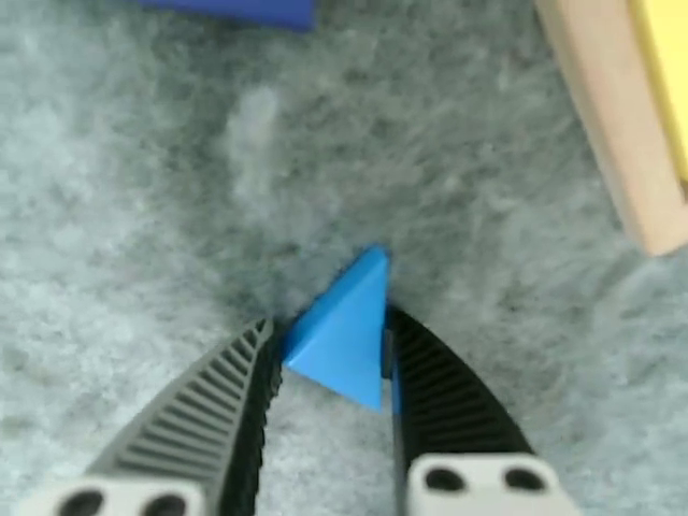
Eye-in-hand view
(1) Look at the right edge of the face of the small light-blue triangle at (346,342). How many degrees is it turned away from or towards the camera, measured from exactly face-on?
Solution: 7° away.
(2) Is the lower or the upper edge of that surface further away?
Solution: Lower.
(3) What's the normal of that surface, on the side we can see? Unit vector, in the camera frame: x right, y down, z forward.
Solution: (0.10, 0.48, -0.87)
